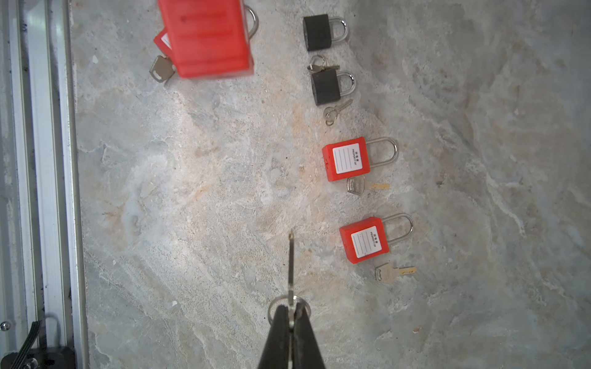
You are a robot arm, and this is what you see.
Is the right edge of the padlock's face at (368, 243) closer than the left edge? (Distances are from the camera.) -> no
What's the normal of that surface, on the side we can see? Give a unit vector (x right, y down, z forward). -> [0.09, -0.02, -1.00]
